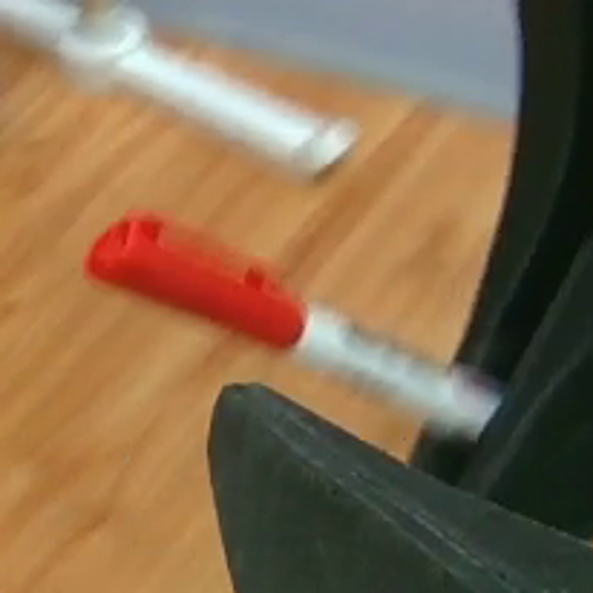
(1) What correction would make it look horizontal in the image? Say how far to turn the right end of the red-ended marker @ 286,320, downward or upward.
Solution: turn it upward by 25°
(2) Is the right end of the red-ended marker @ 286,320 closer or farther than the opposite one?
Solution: farther
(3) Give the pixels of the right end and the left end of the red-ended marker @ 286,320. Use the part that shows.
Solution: 493,416 and 98,234
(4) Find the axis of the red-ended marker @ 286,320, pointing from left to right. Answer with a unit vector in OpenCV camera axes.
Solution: (0.74, 0.36, 0.57)
